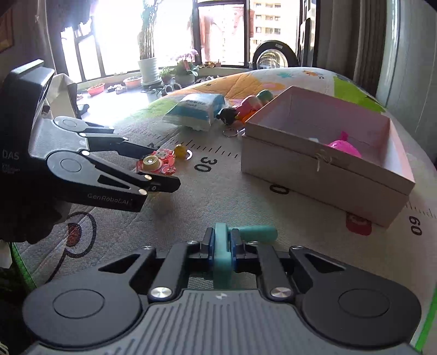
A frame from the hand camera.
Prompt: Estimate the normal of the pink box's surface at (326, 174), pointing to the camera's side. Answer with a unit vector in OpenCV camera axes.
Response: x=-0.54, y=0.56, z=-0.62

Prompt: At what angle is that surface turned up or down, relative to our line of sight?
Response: 34° down

